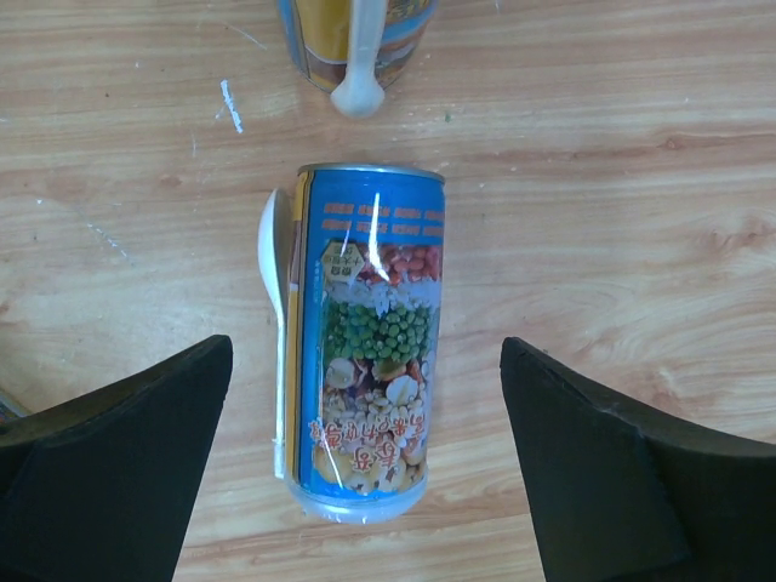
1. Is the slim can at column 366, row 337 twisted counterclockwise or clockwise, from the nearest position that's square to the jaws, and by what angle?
CW by 8°
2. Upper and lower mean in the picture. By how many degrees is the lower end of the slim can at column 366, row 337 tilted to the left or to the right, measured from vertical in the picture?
left by 6°
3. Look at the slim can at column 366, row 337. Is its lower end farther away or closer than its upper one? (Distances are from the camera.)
farther away
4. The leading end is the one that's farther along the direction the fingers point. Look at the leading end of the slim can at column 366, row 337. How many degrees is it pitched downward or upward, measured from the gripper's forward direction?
up by 47°
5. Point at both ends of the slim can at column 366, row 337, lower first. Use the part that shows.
column 348, row 522 and column 383, row 166
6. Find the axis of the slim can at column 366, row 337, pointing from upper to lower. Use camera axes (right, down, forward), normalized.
x=-0.10, y=0.99, z=0.12
